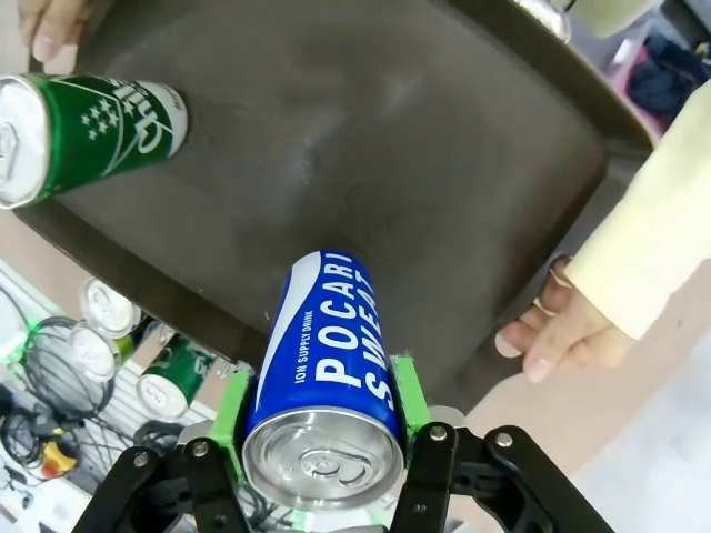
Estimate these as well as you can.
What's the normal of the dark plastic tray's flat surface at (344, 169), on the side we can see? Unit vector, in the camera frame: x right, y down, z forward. (0.00, 0.37, -0.93)
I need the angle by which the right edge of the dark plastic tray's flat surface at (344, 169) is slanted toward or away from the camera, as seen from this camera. 2° toward the camera
